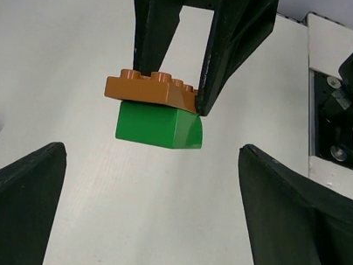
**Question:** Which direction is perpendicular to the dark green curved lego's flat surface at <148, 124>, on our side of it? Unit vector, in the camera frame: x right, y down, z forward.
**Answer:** (-0.32, 0.05, -0.95)

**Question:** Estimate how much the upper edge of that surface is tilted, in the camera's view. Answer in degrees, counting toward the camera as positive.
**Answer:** 2

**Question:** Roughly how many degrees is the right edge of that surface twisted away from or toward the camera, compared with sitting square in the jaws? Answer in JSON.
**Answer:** {"direction": "toward", "degrees": 21}

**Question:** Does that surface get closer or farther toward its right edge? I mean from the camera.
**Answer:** Closer.

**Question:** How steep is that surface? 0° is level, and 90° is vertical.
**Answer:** 48°.

